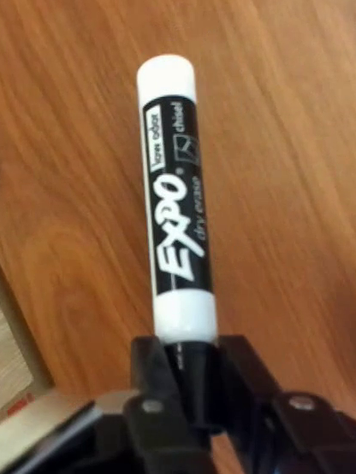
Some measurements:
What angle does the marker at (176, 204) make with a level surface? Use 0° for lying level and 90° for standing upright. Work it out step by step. Ends: lower (186, 343); upper (165, 54)
Axis, upper to lower (right, down, forward): x=0.07, y=0.92, z=-0.39
Up: x=-0.14, y=0.02, z=-0.99
Result: 23°
